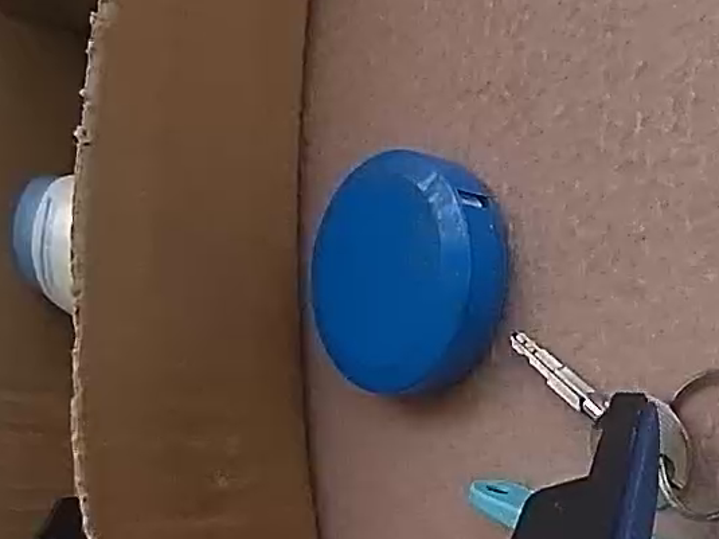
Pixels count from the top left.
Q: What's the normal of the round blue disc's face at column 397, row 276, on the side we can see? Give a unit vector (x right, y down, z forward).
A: (-0.75, -0.09, -0.65)
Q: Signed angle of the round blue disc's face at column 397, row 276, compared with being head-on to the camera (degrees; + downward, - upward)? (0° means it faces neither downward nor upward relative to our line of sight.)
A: -7
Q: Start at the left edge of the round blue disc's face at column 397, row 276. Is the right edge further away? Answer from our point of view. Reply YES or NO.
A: NO
